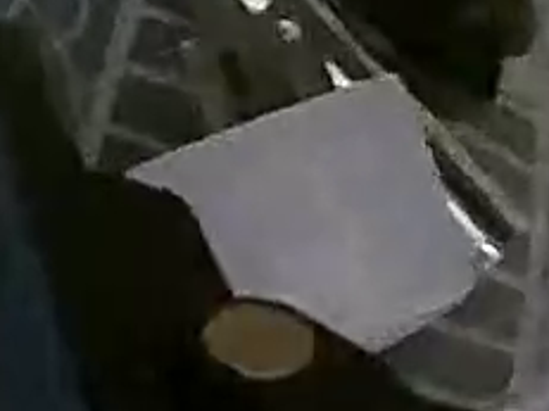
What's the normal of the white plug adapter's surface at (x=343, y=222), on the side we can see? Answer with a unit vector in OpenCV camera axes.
(0.32, -0.36, -0.88)
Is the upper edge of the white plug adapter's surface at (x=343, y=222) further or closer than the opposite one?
Further.
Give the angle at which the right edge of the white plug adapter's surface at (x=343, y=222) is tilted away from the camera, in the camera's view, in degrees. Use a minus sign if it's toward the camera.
23
